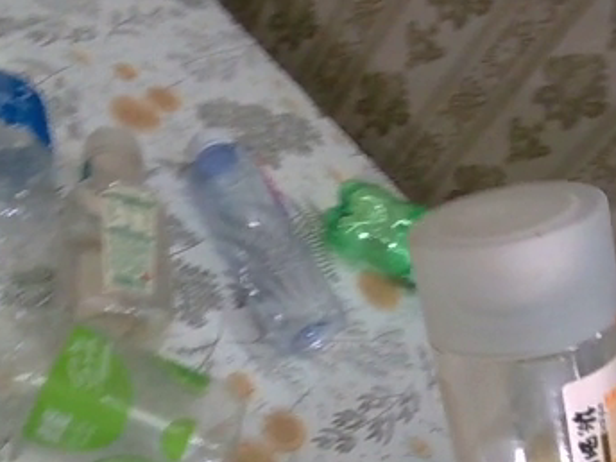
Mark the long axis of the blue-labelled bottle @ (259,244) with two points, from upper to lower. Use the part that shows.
(201,133) and (315,350)
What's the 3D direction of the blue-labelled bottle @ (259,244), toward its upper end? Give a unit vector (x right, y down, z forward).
x=-0.44, y=-0.78, z=0.44
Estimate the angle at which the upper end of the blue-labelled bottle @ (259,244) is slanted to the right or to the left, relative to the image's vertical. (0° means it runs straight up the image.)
28° left
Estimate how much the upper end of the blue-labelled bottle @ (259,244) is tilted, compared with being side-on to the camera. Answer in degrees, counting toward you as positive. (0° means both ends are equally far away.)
-28
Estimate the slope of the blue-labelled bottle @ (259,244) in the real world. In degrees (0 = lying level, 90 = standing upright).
3°
